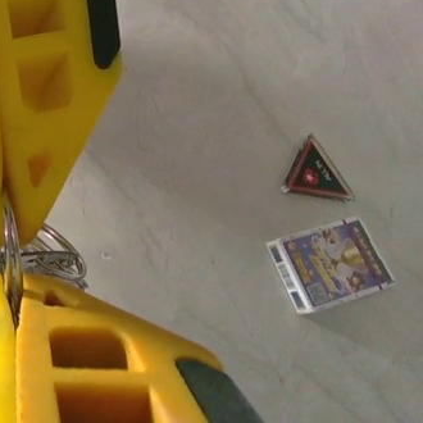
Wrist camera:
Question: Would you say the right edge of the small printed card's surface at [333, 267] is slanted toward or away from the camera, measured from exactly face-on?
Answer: Away

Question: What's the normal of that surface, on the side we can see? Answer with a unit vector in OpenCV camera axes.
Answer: x=0.47, y=-0.26, z=-0.84

